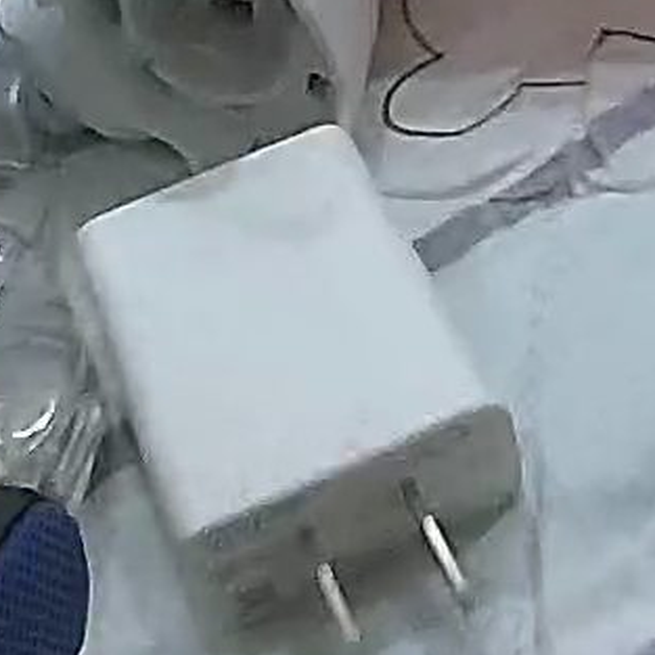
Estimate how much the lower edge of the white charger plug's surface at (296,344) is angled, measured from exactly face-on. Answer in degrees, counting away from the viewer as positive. -37
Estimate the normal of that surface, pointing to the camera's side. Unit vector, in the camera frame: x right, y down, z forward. [-0.21, -0.59, -0.78]
